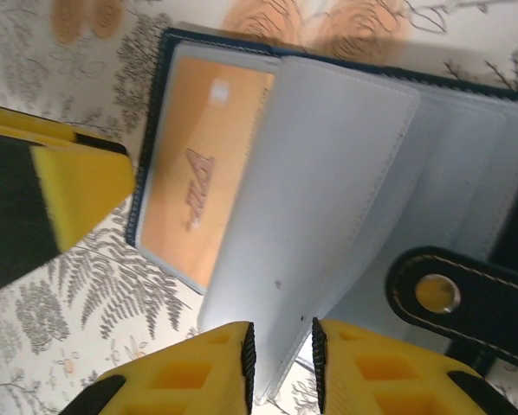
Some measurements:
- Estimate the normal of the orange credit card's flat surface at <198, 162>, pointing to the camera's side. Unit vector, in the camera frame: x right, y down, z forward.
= [-0.60, 0.04, -0.80]
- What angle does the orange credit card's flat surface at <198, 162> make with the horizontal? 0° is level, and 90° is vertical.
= 2°
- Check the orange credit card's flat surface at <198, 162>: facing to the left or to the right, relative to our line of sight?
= left
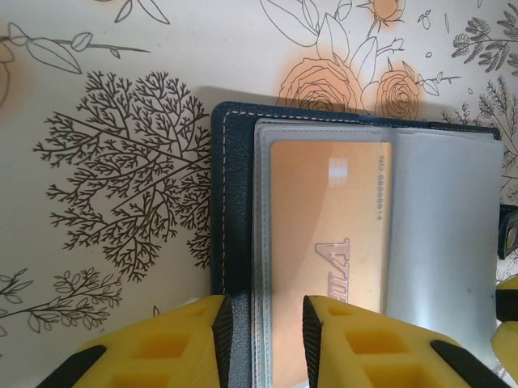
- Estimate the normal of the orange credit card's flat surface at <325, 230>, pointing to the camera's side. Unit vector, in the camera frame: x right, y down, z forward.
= [0.45, 0.10, -0.89]
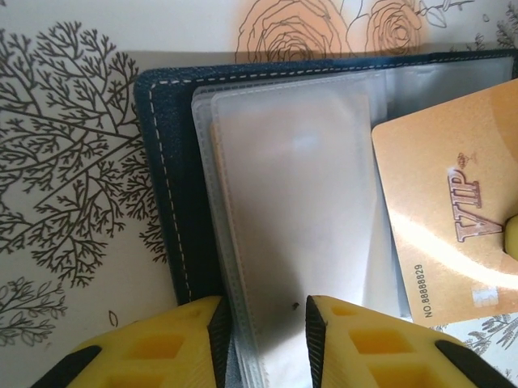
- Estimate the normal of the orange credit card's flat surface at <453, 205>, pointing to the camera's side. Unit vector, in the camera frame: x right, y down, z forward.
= [-0.05, 0.29, -0.96]
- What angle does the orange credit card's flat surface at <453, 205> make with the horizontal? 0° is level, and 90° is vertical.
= 29°
